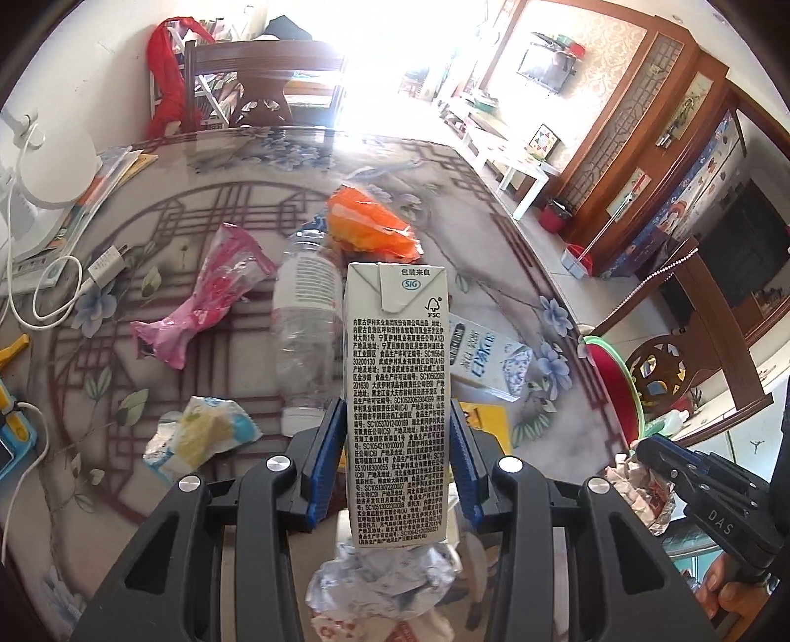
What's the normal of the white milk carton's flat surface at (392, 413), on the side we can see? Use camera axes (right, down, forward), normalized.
x=0.18, y=-0.14, z=-0.97
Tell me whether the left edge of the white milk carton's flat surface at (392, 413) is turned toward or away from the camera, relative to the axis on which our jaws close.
Toward.
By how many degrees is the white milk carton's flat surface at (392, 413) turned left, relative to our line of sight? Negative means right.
-10
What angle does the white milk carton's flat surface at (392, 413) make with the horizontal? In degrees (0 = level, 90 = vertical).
27°.
